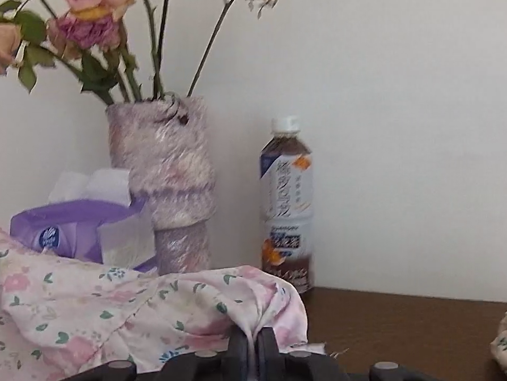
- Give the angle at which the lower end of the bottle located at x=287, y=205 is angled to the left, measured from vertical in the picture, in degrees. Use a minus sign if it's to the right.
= -2
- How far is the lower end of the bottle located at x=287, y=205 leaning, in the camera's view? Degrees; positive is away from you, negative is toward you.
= 14
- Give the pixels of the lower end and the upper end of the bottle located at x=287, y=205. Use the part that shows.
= x=289, y=294 and x=284, y=116
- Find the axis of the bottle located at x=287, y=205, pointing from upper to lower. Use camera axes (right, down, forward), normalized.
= x=0.05, y=0.98, z=0.18
